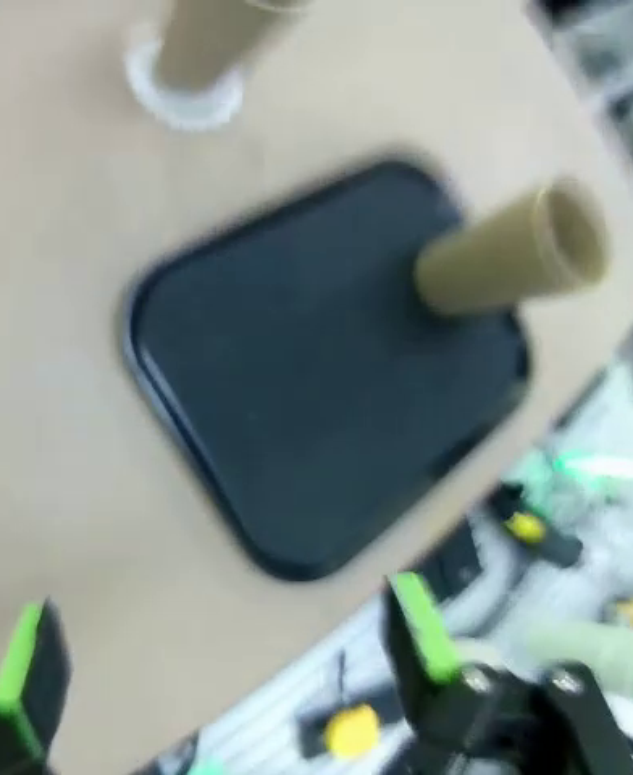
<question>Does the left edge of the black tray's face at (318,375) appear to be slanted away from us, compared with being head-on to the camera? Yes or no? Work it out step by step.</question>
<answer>Normal (right, down, forward): [0.49, -0.09, -0.87]
Result: no</answer>
